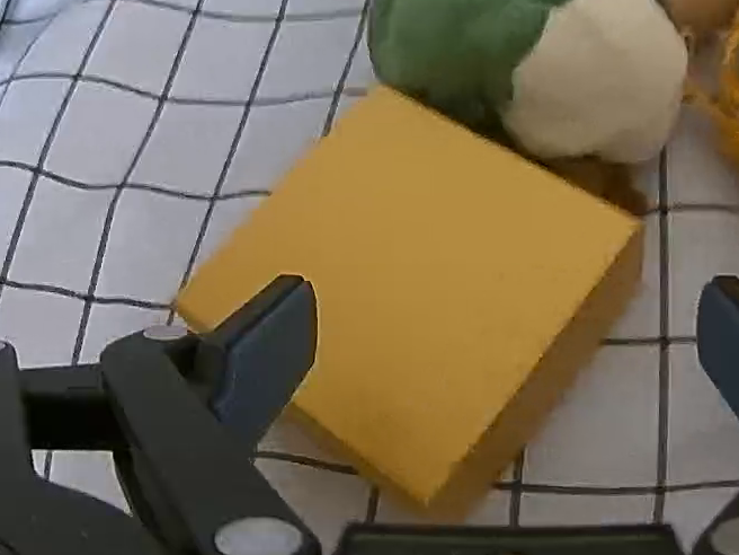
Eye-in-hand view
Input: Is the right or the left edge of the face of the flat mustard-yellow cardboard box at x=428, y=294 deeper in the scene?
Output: left
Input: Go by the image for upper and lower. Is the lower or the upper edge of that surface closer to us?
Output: lower
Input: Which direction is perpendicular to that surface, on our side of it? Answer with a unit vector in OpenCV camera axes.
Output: (-0.22, -0.45, -0.87)
